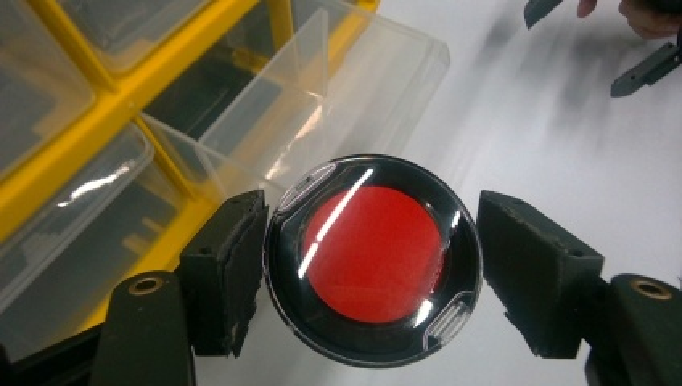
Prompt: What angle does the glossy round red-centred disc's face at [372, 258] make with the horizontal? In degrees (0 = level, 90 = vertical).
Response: 10 deg

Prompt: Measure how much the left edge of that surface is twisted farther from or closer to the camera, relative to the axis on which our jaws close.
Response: 0 deg

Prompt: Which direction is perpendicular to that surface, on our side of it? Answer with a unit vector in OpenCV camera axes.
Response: (-0.01, -0.31, -0.95)

